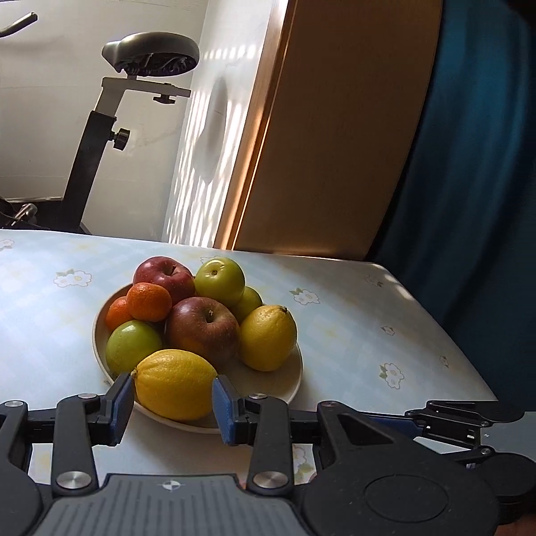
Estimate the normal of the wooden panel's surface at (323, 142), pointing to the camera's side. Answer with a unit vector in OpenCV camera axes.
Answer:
x=0.35, y=0.56, z=-0.75
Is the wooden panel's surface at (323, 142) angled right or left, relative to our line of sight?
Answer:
right
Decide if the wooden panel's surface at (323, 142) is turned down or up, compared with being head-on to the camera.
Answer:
down
